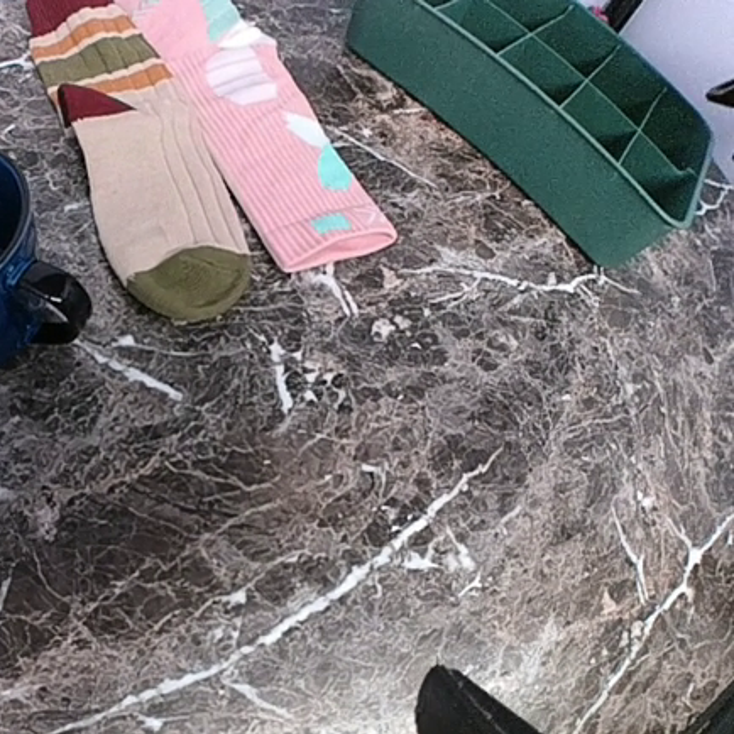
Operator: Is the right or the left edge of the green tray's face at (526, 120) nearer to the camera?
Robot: The right edge
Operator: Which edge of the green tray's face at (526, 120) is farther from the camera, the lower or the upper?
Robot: The lower edge
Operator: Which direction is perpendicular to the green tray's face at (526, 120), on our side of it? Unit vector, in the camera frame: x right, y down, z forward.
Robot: x=-0.64, y=0.64, z=-0.42
